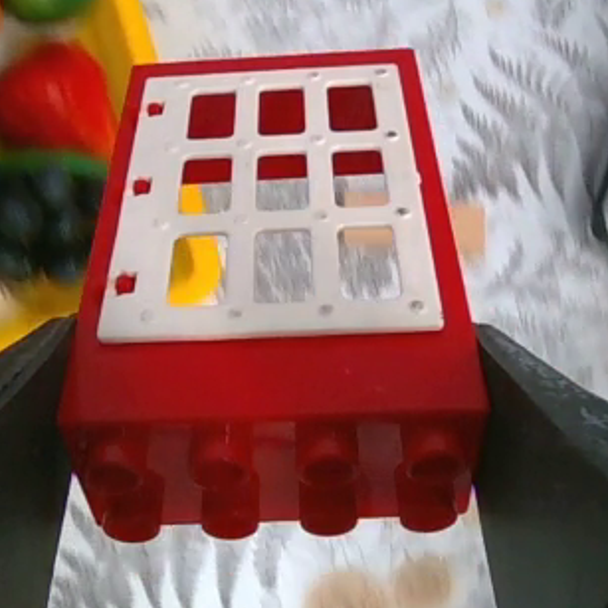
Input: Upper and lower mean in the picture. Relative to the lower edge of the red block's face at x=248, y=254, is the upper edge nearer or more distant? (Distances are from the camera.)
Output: More distant.
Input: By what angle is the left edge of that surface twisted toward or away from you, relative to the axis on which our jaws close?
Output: 3 degrees away from me.
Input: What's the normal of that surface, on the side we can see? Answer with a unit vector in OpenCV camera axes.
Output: (-0.03, -0.59, -0.80)
